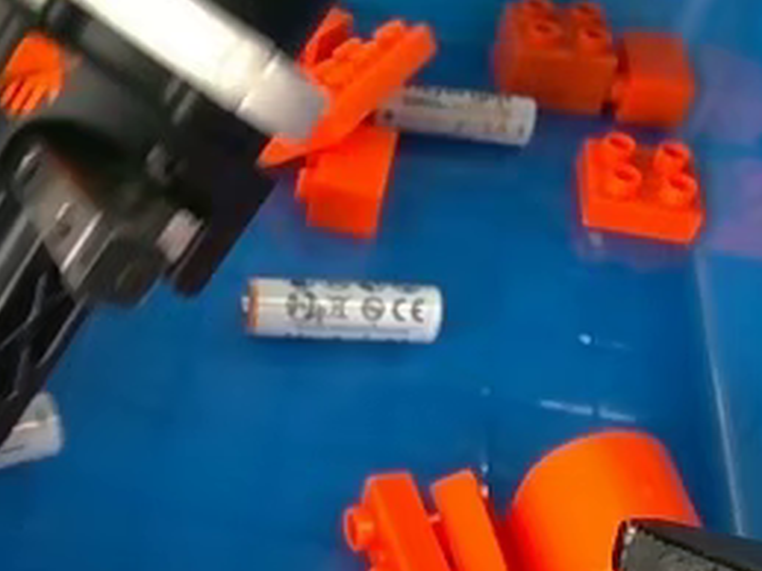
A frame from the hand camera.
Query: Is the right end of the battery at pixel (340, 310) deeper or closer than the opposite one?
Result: deeper
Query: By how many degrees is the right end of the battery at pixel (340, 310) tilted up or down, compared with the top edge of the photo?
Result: down by 3 degrees
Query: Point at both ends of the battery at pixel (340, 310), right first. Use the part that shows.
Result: (440, 316) and (242, 305)
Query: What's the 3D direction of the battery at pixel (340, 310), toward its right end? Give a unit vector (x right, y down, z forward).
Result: x=0.96, y=0.07, z=0.26
